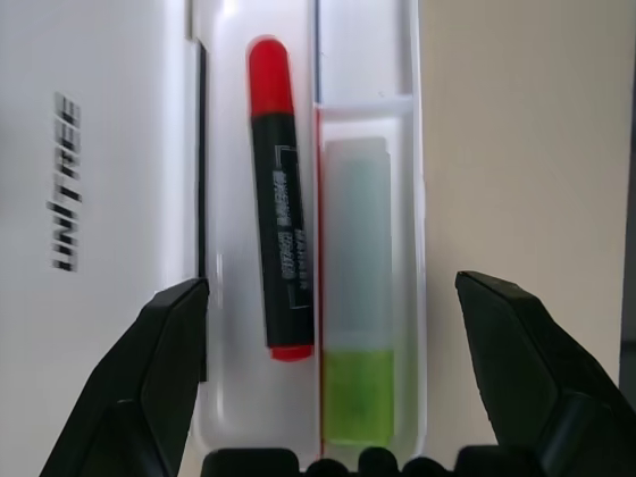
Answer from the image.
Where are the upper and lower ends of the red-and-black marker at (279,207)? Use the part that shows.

(267,38) and (291,361)

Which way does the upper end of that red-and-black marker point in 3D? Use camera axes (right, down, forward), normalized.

[-0.08, -0.98, 0.17]

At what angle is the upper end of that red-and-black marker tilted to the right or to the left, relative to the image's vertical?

to the left by 4°

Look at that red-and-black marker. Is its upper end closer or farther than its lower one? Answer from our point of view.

farther

